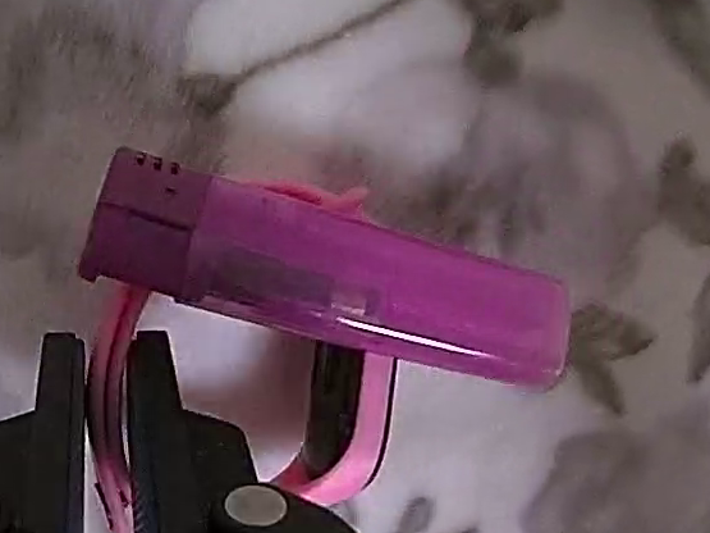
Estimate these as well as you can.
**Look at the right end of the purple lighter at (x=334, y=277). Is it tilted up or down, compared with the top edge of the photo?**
down

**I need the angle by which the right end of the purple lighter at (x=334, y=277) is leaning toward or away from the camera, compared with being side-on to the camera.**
20° away from the camera

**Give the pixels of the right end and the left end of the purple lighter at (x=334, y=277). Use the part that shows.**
(x=570, y=344) and (x=96, y=205)

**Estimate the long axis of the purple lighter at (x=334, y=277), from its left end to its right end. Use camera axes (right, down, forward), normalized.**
x=0.90, y=0.27, z=0.33

